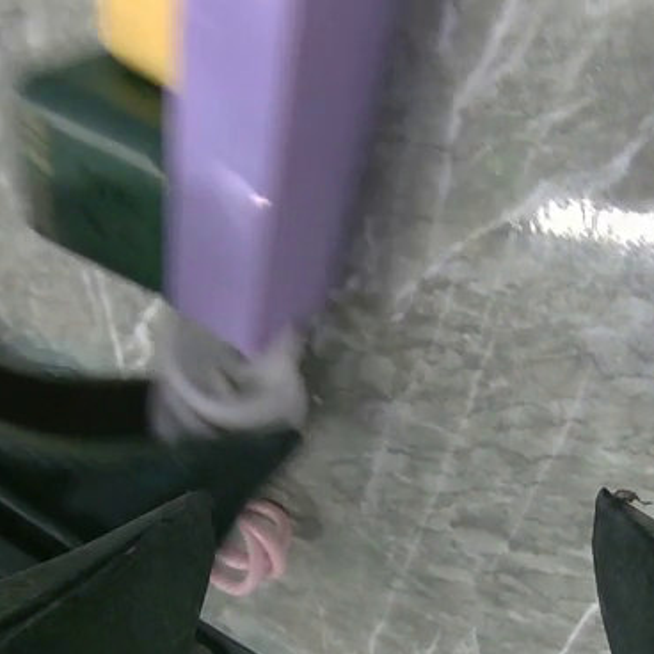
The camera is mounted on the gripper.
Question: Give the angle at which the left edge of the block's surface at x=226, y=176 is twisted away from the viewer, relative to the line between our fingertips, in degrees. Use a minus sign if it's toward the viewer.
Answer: 24

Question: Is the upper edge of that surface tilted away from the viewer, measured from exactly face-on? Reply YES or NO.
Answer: NO

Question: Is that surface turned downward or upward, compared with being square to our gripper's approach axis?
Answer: upward

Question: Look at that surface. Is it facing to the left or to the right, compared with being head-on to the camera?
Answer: to the left

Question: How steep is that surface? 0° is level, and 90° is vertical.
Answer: 10°

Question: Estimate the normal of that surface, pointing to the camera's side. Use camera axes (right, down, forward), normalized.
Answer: (-0.51, 0.50, -0.70)

